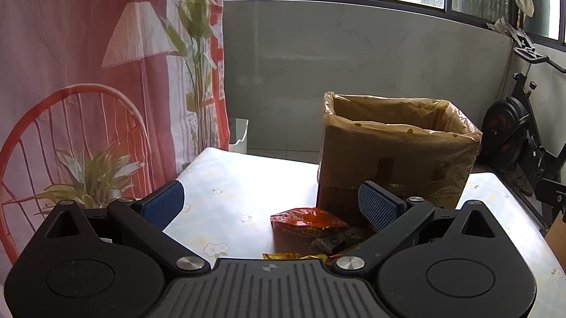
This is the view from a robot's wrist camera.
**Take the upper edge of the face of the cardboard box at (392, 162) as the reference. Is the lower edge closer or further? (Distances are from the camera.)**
further

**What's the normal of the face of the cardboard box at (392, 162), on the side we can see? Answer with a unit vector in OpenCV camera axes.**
[-0.21, 0.50, -0.84]

